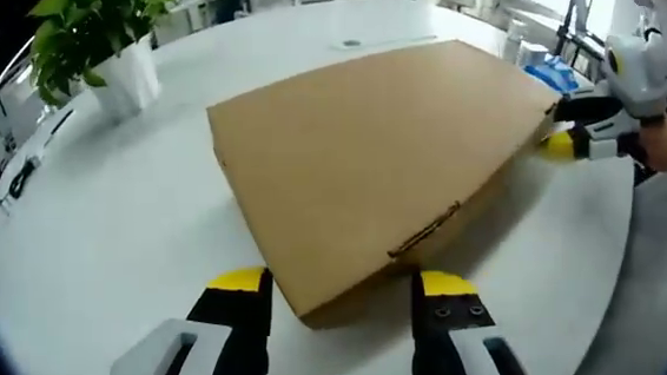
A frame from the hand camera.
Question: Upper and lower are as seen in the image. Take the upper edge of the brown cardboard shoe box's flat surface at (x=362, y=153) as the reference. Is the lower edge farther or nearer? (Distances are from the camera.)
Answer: nearer

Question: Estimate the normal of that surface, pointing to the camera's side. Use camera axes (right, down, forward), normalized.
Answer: (-0.04, -0.59, -0.81)

